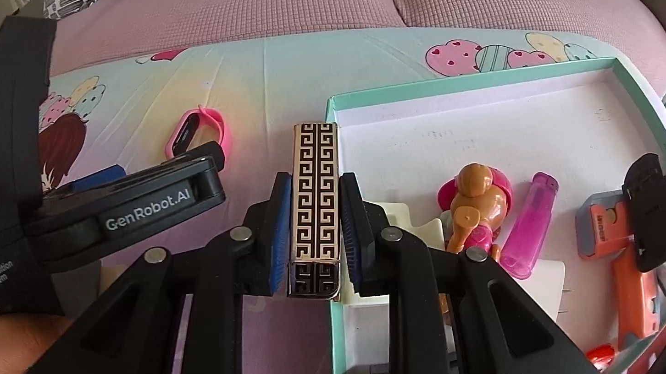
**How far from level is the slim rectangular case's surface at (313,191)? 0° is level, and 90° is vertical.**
7°

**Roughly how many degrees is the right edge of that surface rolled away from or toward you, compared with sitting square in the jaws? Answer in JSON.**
{"direction": "toward", "degrees": 4}

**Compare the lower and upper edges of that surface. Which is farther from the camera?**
the upper edge

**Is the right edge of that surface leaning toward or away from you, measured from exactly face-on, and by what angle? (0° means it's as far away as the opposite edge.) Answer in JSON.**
{"direction": "toward", "degrees": 4}

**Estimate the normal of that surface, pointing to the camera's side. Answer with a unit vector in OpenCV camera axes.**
(0.00, -0.38, -0.92)

